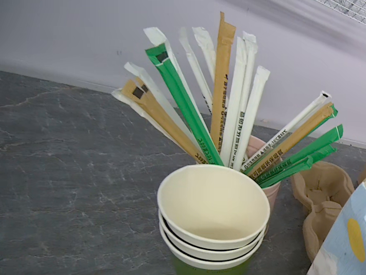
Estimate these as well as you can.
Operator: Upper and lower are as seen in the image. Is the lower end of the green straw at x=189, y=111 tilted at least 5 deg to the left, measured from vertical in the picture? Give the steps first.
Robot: Ends: lower x=218, y=166; upper x=153, y=45
Result: Nope
